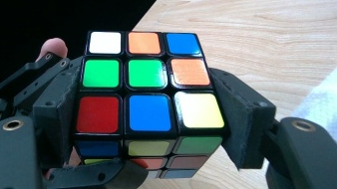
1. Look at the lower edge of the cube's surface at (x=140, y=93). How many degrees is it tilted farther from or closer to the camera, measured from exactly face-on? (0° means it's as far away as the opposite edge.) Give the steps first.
Normal (right, down, forward): [0.21, -0.54, -0.81]
Result: 33° closer
